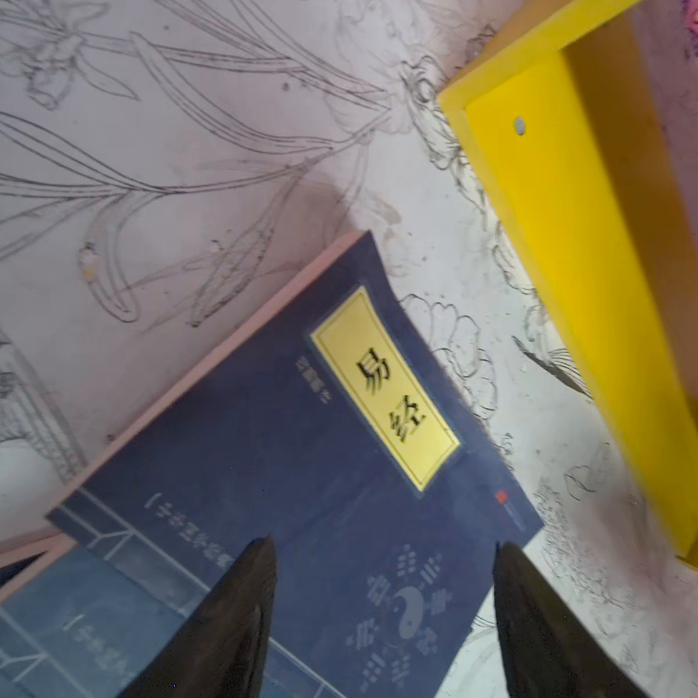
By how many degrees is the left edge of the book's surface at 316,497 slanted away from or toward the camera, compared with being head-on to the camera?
31 deg toward
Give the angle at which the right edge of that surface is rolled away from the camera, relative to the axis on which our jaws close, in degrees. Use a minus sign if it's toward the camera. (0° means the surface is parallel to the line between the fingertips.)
37
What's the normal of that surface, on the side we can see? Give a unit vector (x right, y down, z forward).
x=0.55, y=0.04, z=-0.84
